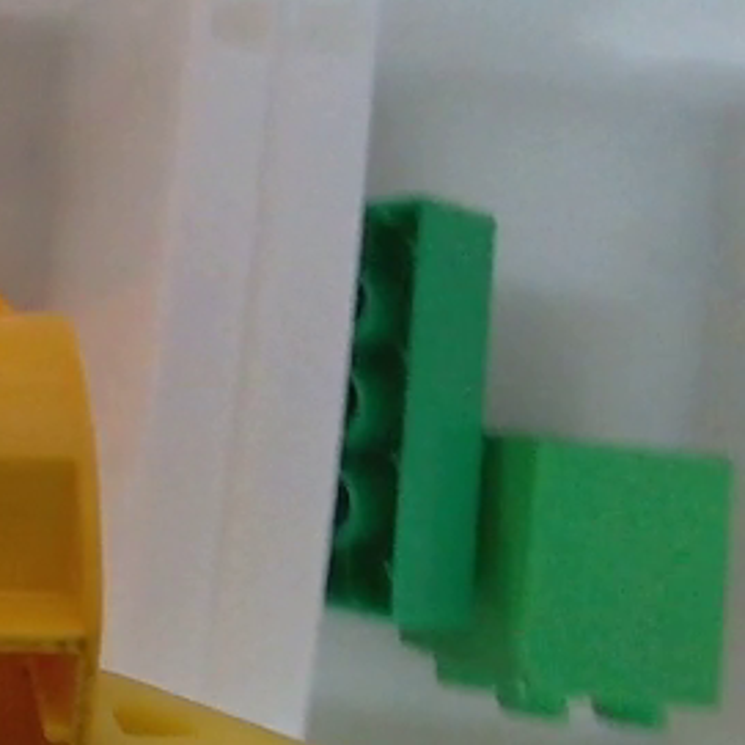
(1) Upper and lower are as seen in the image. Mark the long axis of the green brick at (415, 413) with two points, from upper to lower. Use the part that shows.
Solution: (428, 199) and (400, 630)
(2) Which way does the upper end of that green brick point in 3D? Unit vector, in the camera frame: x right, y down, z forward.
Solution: [0.07, -1.00, 0.02]
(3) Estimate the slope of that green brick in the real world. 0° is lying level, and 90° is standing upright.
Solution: 1°.
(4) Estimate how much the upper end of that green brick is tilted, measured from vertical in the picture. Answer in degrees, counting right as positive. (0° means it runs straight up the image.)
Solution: 4
